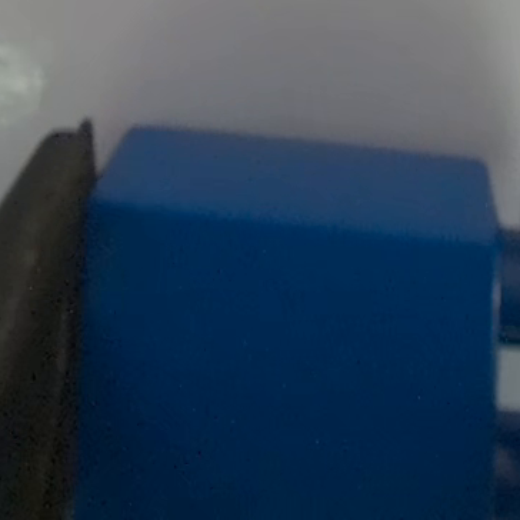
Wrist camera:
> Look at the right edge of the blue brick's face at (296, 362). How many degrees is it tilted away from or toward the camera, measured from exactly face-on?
6° toward
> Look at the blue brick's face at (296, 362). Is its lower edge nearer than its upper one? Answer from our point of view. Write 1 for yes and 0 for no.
0
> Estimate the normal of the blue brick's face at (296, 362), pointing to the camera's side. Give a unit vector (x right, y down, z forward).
(-0.13, 0.30, -0.95)
